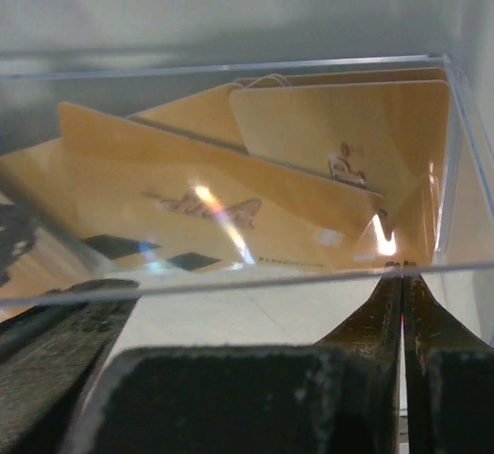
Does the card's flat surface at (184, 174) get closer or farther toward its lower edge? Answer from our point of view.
farther
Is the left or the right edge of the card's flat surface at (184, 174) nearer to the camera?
right
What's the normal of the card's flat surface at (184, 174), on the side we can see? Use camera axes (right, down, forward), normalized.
[-0.23, 0.64, -0.73]
